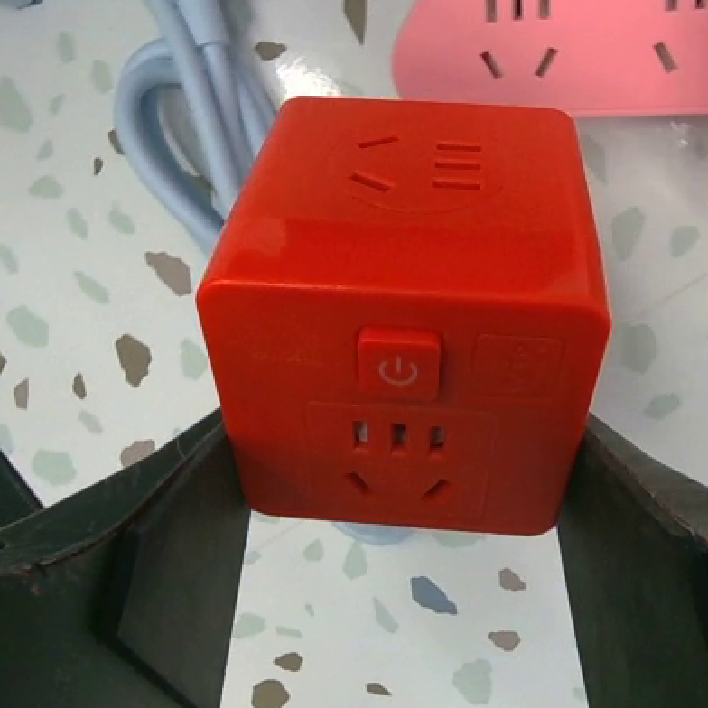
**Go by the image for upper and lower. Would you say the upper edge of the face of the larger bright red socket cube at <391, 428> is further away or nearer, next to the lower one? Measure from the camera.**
nearer

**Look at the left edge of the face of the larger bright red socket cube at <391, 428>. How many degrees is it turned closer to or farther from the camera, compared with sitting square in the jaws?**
farther by 5°

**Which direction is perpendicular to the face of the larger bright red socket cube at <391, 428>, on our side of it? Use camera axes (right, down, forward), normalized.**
x=-0.14, y=0.67, z=-0.73

